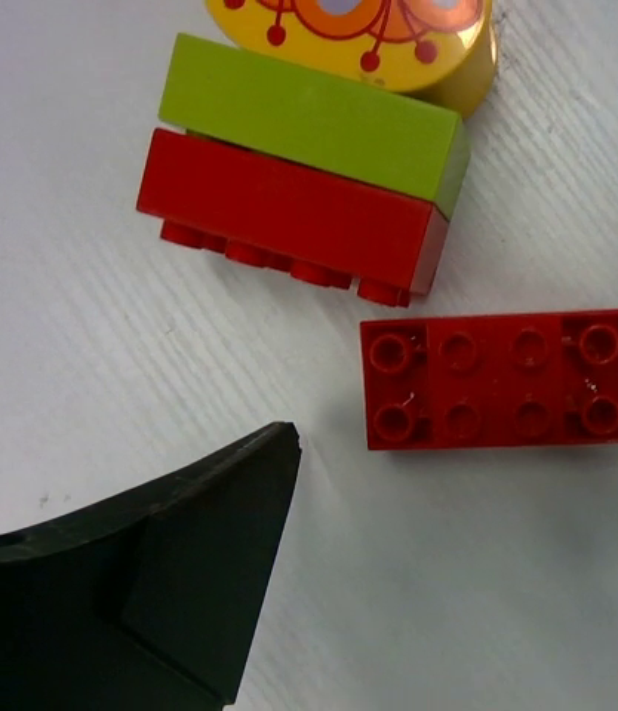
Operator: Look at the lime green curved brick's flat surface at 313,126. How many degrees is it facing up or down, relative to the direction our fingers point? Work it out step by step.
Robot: Normal (right, down, forward): x=-0.34, y=0.12, z=-0.93
Fingers: x=0.18, y=-0.76, z=0.63
Result: 43° up
